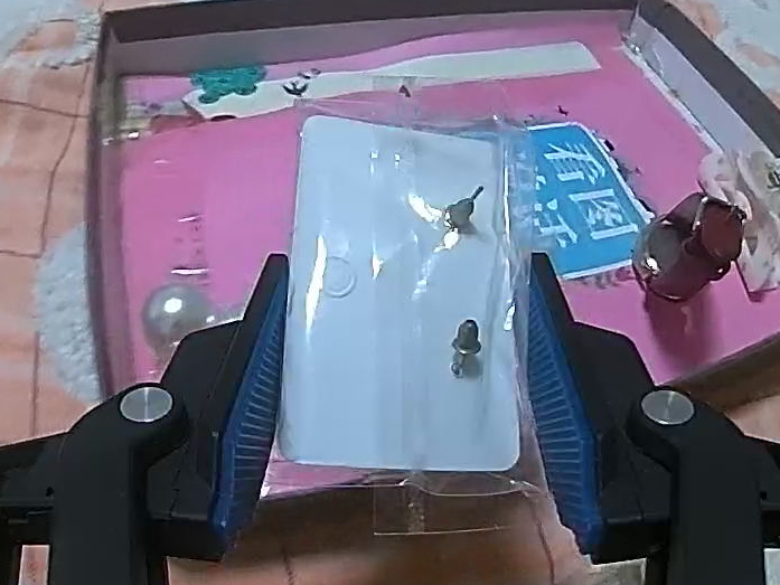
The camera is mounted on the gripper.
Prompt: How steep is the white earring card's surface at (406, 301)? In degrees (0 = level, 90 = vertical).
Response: 18°

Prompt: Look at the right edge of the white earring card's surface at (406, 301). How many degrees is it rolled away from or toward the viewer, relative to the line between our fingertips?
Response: 12° away

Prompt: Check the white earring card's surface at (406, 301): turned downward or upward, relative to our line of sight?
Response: up

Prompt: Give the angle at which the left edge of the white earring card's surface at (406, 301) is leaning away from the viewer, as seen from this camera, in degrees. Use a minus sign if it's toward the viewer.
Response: -13

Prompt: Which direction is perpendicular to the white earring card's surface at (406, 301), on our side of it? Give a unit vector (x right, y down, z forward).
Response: x=0.20, y=-0.28, z=-0.94

